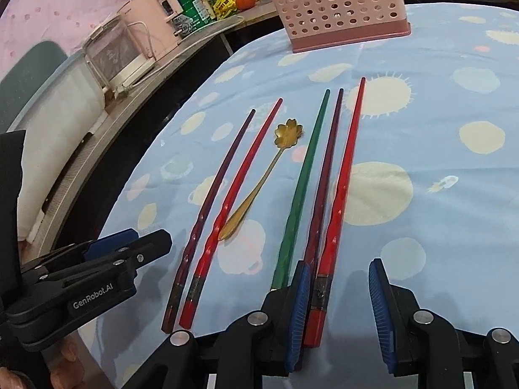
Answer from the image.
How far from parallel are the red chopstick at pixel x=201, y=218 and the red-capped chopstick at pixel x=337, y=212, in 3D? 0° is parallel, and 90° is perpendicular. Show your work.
Ends: upper x=254, y=109; lower x=166, y=333
Axis, lower to upper (right, down, forward): (0.28, -0.81, 0.51)
Other ends: upper x=363, y=77; lower x=310, y=347
Other axis, lower to upper: (0.32, -0.81, 0.50)
Result: 3 degrees
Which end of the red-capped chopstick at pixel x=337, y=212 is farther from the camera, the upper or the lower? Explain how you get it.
Ends: lower x=310, y=347; upper x=363, y=77
Axis, upper to lower (right, down, forward): (-0.32, 0.81, -0.50)
Result: the upper end
